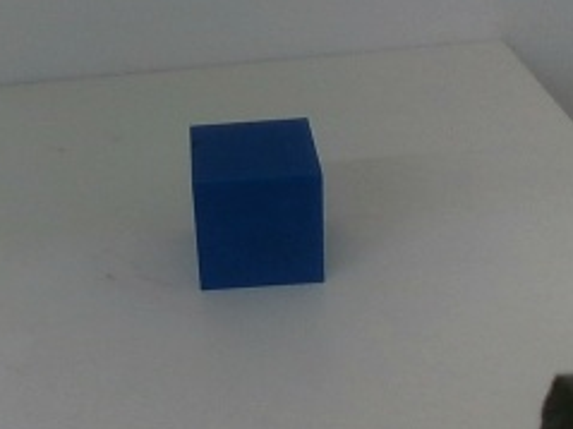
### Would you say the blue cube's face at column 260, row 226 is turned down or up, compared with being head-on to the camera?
Down

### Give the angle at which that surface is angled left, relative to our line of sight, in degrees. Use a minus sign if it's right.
-6

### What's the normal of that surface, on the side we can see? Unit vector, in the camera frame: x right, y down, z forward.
(0.11, 0.54, -0.84)

